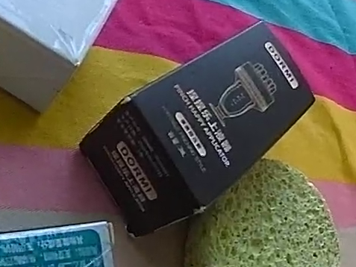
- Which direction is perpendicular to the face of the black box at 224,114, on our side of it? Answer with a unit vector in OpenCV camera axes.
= [0.55, -0.37, -0.75]
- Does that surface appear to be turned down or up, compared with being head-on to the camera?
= Up.
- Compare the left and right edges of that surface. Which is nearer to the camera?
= The left edge.
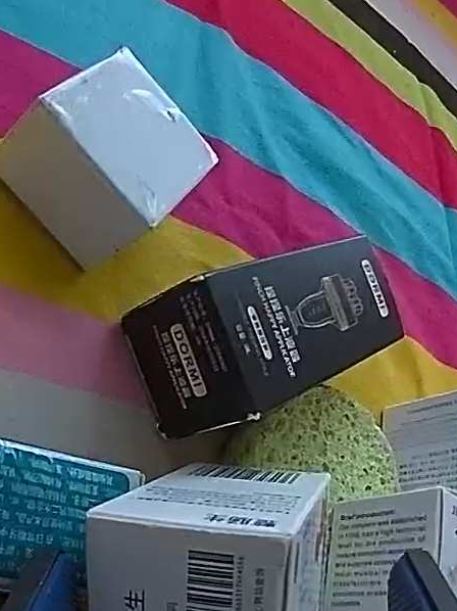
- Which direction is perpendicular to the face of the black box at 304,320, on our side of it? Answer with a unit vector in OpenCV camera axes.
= [0.66, -0.29, -0.70]
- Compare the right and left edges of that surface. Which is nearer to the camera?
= The left edge.
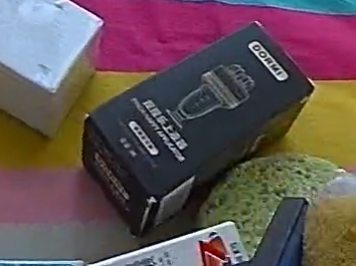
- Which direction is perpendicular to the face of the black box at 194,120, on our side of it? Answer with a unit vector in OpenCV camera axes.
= [0.17, -0.47, -0.87]
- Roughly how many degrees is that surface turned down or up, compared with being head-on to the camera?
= 29 degrees up.
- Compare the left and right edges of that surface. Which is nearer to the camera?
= The left edge.
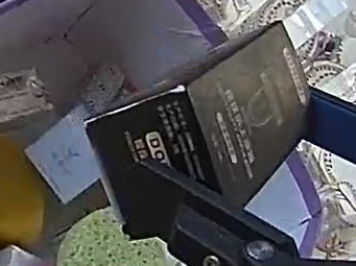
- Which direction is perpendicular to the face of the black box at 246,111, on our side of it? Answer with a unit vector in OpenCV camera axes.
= [0.78, -0.25, -0.57]
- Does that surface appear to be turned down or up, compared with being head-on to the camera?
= Up.
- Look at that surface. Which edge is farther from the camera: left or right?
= The right edge.
